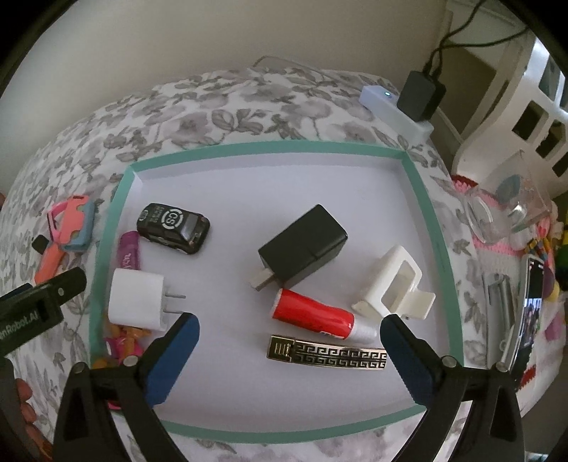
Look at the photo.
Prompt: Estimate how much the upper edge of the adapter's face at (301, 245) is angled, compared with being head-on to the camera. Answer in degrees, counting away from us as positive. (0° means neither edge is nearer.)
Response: 19

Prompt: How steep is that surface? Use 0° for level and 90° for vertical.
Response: 5°

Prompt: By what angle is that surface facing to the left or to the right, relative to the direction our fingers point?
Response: 3° left

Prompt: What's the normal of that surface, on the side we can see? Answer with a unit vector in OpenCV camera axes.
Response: (-0.05, -0.39, -0.92)

